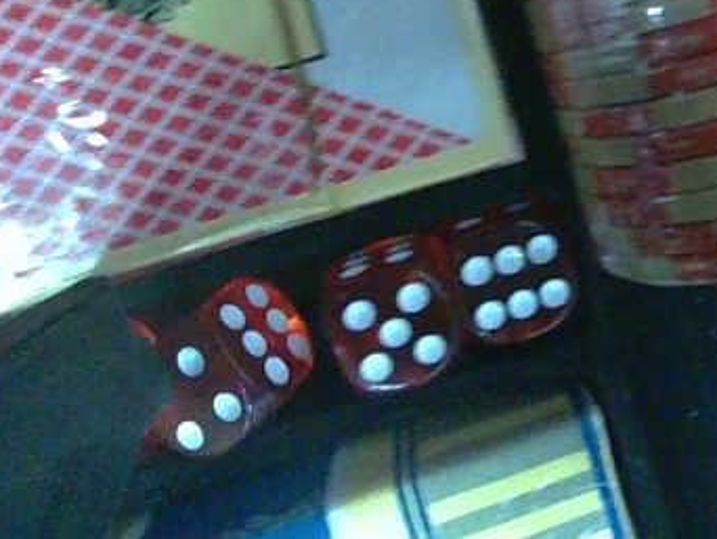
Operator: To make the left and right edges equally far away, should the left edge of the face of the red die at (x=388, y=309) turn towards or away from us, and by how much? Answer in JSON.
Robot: {"turn": "none", "degrees": 0}
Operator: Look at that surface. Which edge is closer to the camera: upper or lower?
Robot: Upper.
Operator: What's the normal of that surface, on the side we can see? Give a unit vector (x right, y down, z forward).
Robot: (-0.04, 0.18, -0.98)
